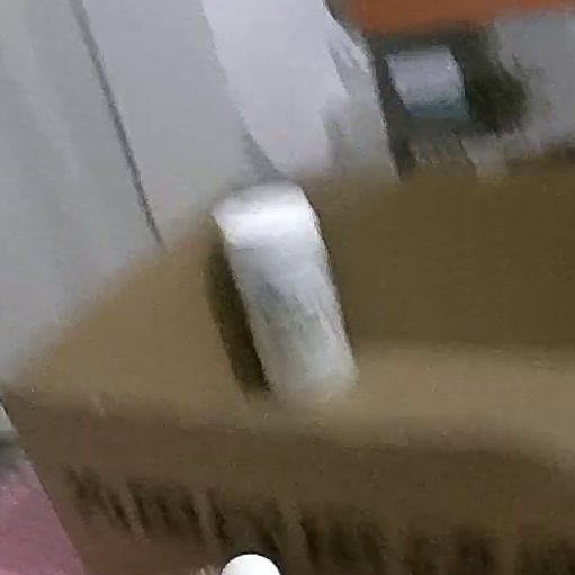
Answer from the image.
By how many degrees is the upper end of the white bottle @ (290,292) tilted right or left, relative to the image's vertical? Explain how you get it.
Ends: upper (262,185); lower (318,399)
Result: Left by 15°

